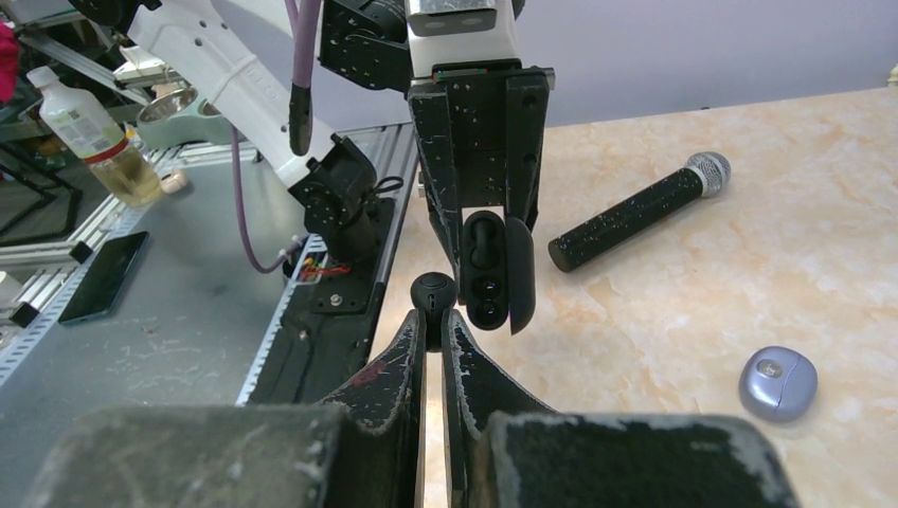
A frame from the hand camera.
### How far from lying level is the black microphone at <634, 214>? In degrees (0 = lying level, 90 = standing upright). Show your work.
Ends: right <727, 160>; left <553, 261>
Axis, left to right (right, down, forward): x=0.87, y=-0.47, z=0.16
Up: x=-0.20, y=-0.68, z=-0.70
Result: 2 degrees

